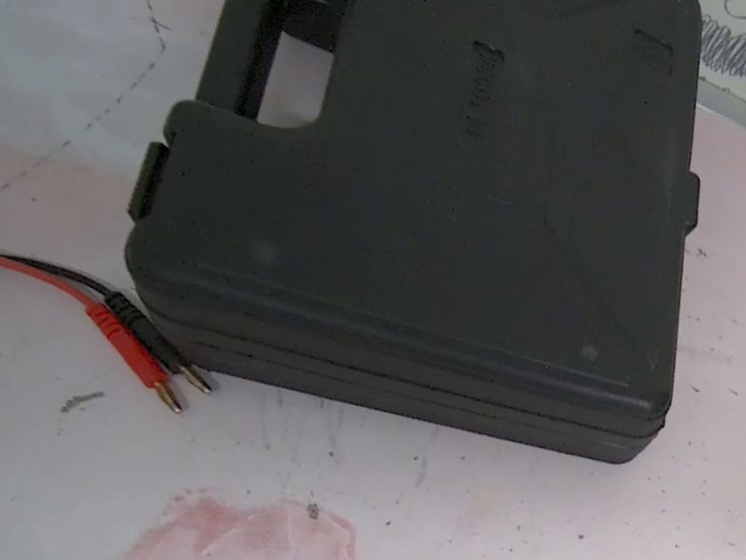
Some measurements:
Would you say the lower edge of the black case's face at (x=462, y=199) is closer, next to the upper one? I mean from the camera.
Yes

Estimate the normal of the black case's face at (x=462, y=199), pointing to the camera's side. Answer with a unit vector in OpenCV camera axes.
(-0.02, -0.54, -0.84)

